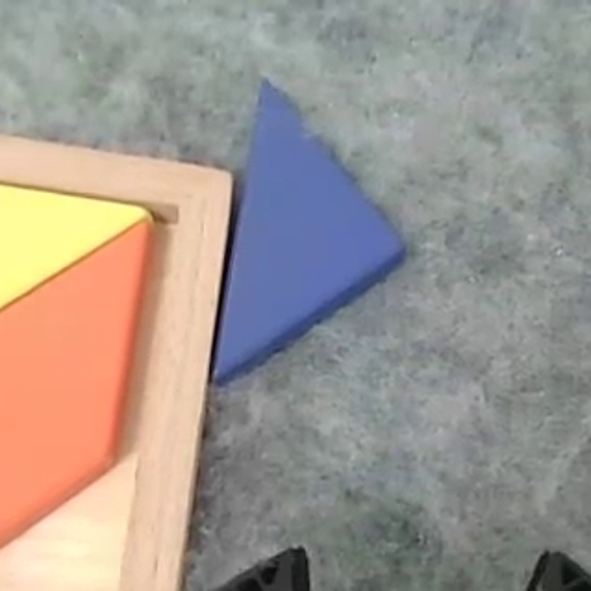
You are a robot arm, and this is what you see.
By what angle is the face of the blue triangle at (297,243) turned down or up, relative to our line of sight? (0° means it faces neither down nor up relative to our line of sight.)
26 degrees up

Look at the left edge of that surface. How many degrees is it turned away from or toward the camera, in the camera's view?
2 degrees toward the camera

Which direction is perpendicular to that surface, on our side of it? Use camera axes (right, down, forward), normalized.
(0.03, -0.38, -0.93)

